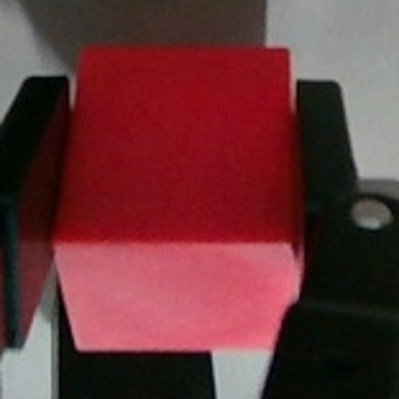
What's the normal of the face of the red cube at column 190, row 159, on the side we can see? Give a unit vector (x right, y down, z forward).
(-0.08, -0.47, -0.88)
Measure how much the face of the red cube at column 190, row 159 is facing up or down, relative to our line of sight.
30° up.
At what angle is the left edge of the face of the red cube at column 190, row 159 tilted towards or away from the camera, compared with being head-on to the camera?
6° away.
